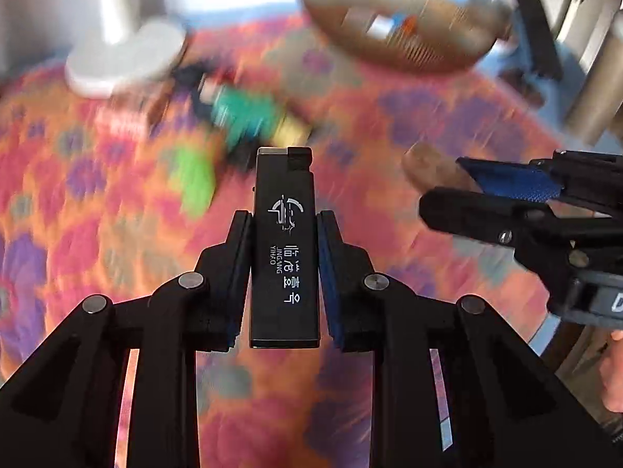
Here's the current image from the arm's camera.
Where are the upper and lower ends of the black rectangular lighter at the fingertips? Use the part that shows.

(x=286, y=147) and (x=283, y=349)

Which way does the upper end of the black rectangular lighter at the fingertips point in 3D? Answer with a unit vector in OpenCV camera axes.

(-0.03, -0.92, 0.39)

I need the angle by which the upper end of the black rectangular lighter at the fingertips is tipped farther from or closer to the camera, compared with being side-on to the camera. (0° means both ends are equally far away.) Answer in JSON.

{"direction": "farther", "degrees": 23}

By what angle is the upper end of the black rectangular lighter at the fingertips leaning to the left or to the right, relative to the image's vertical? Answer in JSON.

{"direction": "right", "degrees": 1}

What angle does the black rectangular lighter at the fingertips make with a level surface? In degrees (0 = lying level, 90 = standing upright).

5 deg

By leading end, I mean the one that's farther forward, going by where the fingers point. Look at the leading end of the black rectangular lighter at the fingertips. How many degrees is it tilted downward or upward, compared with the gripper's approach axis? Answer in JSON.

{"direction": "up", "degrees": 34}

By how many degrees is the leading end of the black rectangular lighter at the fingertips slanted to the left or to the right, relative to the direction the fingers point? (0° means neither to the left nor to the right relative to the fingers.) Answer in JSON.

{"direction": "right", "degrees": 2}

